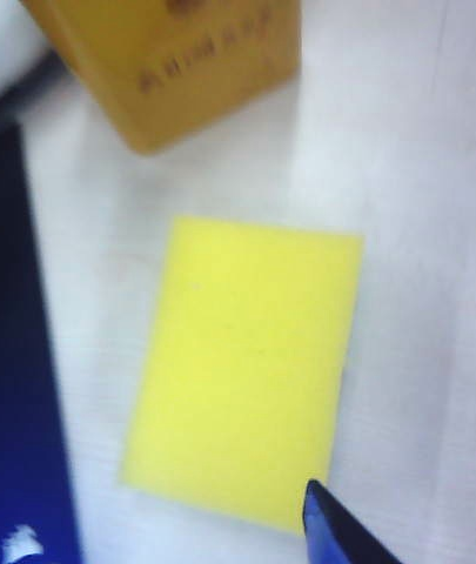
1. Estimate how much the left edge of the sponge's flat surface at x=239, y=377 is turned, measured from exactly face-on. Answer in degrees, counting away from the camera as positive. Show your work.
Normal (right, down, forward): [-0.11, -0.16, -0.98]
Result: 6
